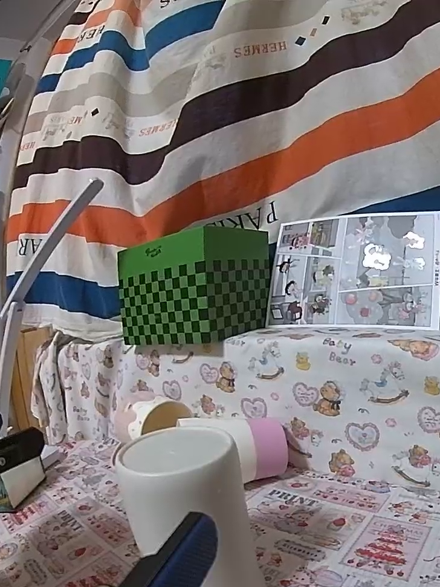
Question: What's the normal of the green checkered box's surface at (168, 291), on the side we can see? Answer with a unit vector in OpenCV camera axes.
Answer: [-0.64, 0.08, -0.76]

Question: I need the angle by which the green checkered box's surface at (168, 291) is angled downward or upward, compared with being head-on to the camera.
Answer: 8° down

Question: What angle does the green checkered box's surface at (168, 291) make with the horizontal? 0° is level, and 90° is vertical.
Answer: 86°

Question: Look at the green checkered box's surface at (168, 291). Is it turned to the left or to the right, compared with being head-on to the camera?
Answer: left

